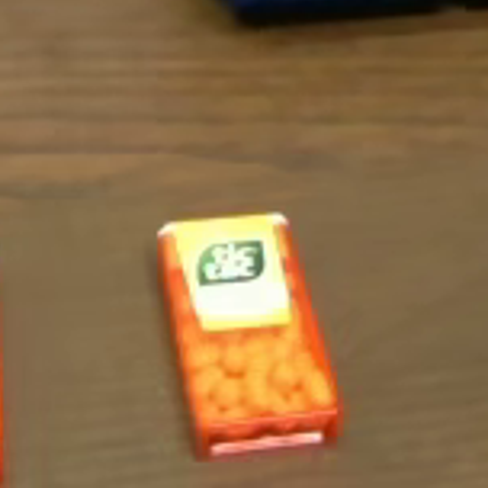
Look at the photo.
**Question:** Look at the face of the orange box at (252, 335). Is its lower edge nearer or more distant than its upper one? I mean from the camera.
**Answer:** Nearer

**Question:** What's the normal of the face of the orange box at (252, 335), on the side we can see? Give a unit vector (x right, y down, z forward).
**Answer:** [0.07, -0.57, -0.82]

